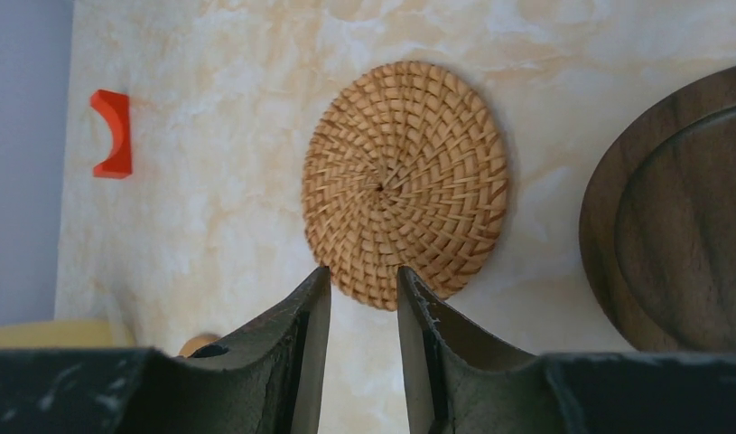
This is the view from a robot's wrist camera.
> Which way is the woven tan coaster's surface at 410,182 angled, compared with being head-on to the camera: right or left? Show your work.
Normal (right, down, forward): x=-0.61, y=-0.01, z=-0.79
Result: Left
